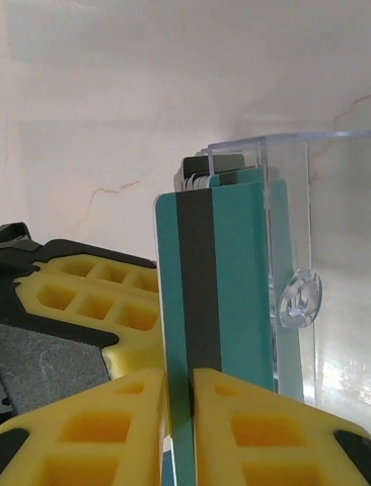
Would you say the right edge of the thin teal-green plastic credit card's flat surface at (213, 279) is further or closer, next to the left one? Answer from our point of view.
Further.
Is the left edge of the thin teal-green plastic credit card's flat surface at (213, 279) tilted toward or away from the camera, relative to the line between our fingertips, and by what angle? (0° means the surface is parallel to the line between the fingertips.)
Toward by 31°.
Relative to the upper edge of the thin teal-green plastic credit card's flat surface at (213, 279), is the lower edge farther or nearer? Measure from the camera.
Farther.
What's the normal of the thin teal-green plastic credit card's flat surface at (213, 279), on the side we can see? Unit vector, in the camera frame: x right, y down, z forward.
(0.53, 0.15, -0.84)
